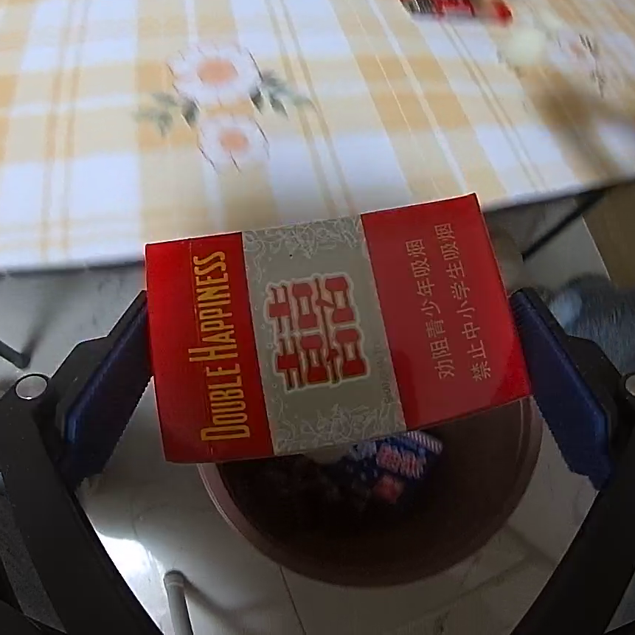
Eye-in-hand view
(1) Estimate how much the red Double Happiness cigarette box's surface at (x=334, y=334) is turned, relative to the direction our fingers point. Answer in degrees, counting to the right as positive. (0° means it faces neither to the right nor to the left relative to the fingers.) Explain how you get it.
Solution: Normal (right, down, forward): [-0.02, -0.19, -0.98]
Fingers: [0.02, -0.56, 0.83]
Result: 0
